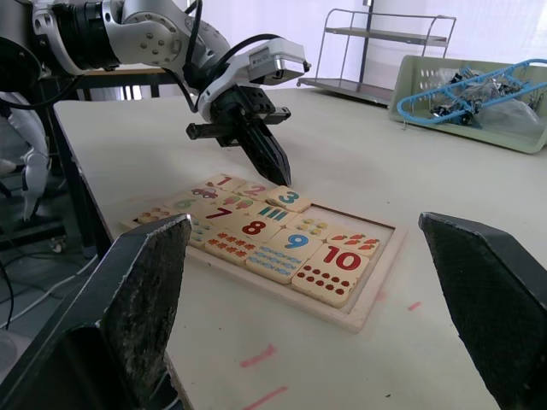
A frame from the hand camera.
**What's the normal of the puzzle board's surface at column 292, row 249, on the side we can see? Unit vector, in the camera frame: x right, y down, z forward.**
x=0.04, y=-0.88, z=-0.47

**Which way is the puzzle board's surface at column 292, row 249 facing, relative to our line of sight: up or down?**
Up.

